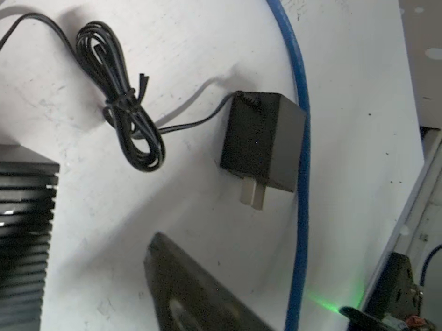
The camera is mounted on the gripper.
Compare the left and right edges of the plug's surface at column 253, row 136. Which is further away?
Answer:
Left.
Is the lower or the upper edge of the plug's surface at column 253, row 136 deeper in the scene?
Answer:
Upper.
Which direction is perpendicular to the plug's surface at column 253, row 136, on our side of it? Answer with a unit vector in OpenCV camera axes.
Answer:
[-0.45, -0.15, -0.88]
